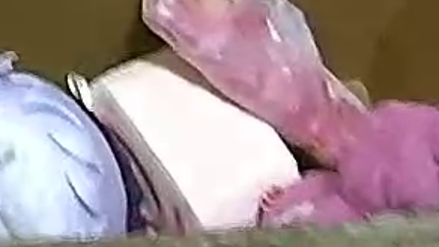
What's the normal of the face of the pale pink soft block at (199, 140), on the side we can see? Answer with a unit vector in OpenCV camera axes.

x=0.24, y=-0.54, z=-0.81

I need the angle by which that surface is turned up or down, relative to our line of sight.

33° up.

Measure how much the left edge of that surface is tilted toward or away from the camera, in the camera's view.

15° toward the camera.

